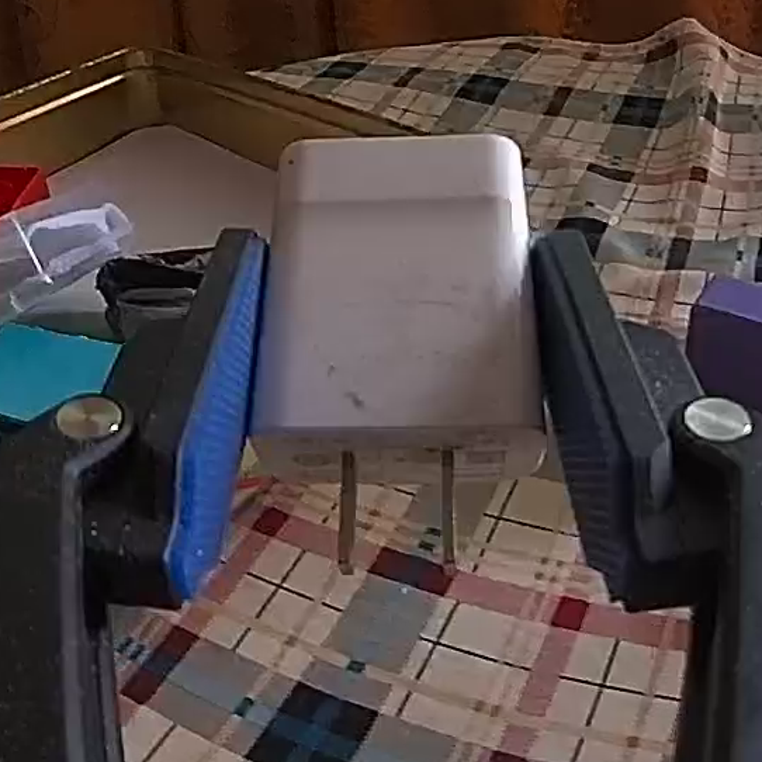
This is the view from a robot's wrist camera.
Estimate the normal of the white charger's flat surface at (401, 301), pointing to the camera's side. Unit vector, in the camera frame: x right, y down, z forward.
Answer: (-0.03, -0.41, -0.91)
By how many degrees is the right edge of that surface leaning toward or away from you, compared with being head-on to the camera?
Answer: 1° toward
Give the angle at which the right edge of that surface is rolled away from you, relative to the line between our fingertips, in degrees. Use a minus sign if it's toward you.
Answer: -1
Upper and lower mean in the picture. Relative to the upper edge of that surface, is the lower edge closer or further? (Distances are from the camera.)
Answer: Closer
